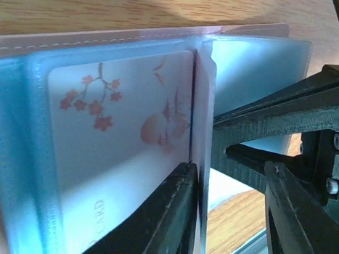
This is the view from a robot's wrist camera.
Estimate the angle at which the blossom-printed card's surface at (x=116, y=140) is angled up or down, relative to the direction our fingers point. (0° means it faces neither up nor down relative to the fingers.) 8 degrees up
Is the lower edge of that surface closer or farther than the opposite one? farther
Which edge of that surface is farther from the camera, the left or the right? right
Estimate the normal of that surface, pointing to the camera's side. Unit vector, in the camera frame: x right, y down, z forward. (0.51, 0.35, -0.79)
